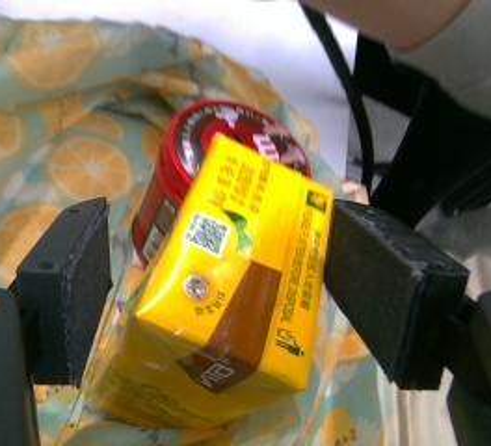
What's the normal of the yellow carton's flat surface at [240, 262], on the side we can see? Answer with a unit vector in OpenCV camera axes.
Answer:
[0.42, -0.52, -0.74]
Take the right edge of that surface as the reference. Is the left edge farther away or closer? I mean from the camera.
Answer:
closer
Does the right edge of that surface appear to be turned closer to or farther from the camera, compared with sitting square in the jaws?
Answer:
farther from the camera
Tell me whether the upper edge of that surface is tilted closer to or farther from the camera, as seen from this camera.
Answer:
farther from the camera
